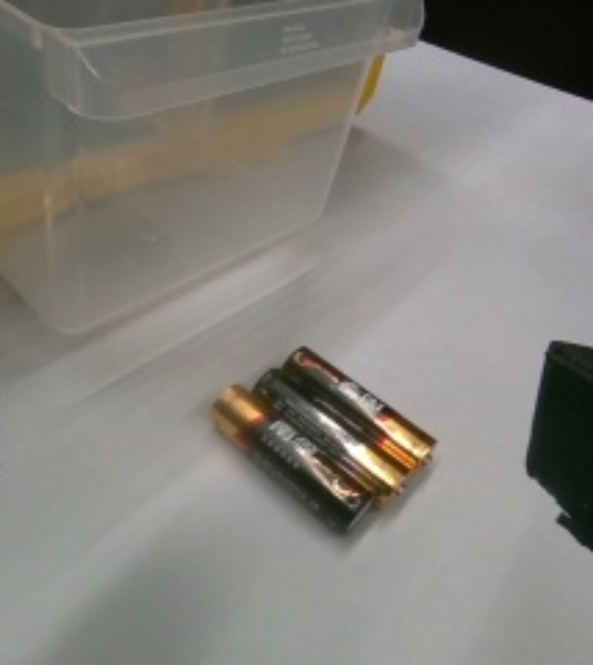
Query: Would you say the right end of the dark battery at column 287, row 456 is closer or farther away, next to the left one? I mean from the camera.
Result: closer
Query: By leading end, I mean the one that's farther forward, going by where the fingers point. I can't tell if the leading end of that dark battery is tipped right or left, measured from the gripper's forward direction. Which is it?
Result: left
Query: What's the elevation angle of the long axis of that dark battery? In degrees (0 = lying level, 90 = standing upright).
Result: 1 degree
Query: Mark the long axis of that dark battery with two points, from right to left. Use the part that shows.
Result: column 360, row 520 and column 219, row 397
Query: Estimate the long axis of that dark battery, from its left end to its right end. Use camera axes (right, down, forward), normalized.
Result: x=0.75, y=0.57, z=-0.33
